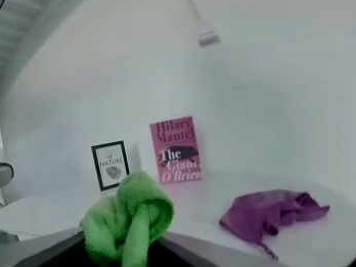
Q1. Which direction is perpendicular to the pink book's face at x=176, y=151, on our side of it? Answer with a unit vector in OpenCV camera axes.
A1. [0.01, 0.00, -1.00]

